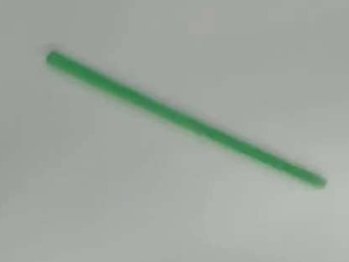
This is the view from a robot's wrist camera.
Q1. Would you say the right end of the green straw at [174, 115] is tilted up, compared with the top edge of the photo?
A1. no

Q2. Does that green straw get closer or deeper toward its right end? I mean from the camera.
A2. deeper

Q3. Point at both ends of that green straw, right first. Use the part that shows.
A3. [325, 185] and [46, 57]

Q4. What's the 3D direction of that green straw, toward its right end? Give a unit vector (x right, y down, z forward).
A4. x=0.70, y=0.38, z=0.61

